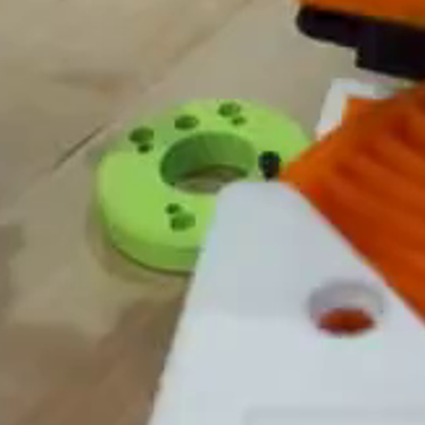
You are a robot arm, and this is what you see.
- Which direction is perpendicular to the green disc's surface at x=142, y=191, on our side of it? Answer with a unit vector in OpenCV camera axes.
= [-0.12, -0.70, -0.70]
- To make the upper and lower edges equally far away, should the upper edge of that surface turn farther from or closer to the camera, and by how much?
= Turn it 47 degrees closer to the camera
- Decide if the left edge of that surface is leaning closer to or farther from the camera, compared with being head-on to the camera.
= Farther from the camera
